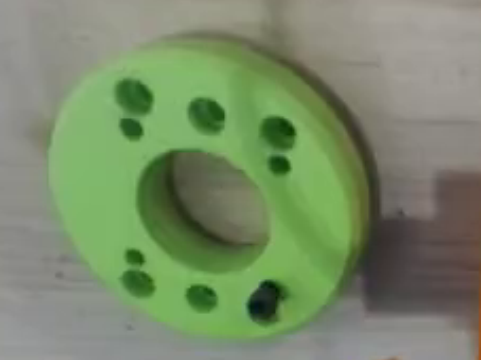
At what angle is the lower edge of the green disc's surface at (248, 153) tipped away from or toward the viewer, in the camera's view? away by 20 degrees
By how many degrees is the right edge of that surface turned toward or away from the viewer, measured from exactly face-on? toward by 21 degrees
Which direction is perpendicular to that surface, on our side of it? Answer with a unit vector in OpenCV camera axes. [-0.34, 0.34, -0.87]
